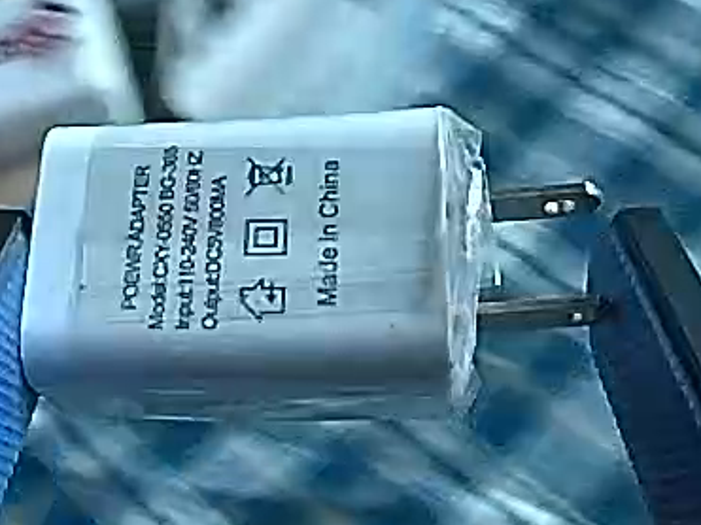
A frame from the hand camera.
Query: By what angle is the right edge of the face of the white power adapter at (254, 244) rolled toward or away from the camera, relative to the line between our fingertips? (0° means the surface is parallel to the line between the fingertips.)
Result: 7° toward.
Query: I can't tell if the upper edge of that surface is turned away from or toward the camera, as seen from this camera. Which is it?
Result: Away.
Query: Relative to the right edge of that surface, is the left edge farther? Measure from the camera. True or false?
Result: True.
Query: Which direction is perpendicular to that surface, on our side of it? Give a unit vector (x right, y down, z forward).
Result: [-0.11, -0.37, -0.92]
